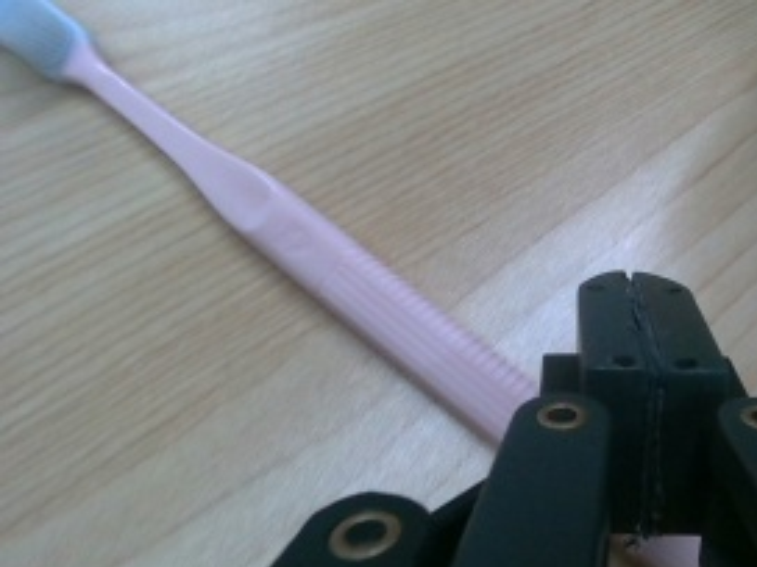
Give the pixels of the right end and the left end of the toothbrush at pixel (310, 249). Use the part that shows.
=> (517, 418) and (2, 0)
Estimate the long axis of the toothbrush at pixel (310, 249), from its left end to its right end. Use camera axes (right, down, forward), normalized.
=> [0.69, 0.58, -0.44]
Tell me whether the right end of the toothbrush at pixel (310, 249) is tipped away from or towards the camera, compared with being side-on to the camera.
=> Towards the camera
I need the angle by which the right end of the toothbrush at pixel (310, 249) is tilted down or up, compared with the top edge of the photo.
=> 39 degrees down
